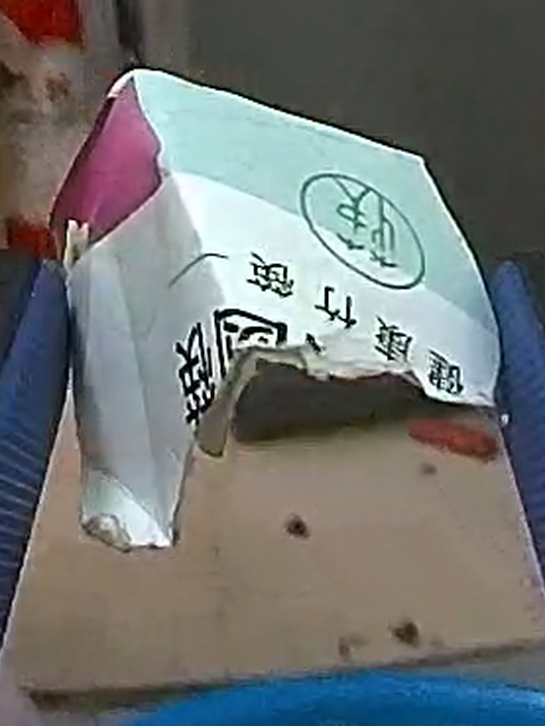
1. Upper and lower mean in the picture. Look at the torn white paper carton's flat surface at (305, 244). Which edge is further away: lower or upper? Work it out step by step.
Normal (right, down, forward): [0.39, -0.59, -0.71]
Result: The upper edge.
